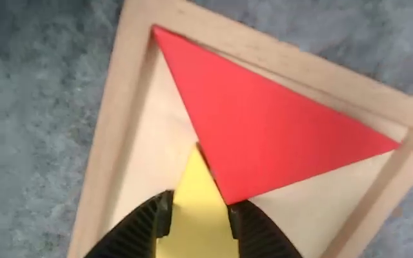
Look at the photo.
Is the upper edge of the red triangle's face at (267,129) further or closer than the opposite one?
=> closer
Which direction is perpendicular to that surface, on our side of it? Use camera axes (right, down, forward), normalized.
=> [0.03, 0.34, -0.94]
